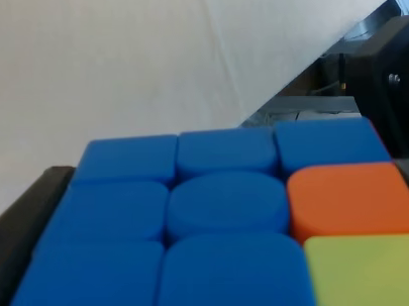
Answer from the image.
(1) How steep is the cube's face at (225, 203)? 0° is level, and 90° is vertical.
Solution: 75°
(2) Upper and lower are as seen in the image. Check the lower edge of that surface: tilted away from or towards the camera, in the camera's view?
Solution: towards
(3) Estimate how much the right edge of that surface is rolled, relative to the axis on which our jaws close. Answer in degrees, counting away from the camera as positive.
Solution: -2
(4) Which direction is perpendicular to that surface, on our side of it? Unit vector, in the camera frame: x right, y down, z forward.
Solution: (-0.08, -0.88, -0.47)
